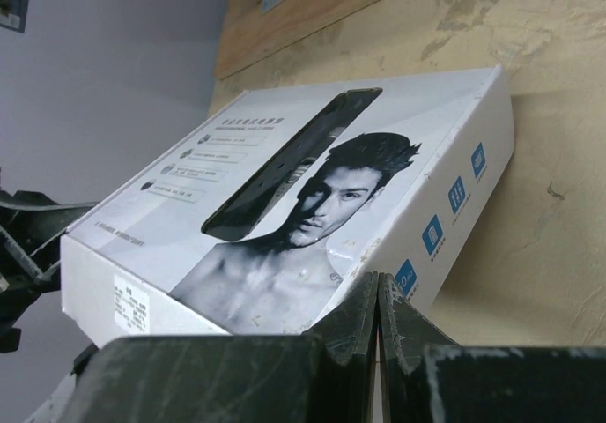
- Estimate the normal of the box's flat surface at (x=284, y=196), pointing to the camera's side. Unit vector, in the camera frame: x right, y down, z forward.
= (-0.46, -0.71, -0.54)
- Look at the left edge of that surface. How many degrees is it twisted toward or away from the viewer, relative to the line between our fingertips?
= Away by 20 degrees
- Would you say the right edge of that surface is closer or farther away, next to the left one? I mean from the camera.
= Closer
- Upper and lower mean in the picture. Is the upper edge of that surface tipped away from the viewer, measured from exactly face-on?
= Yes
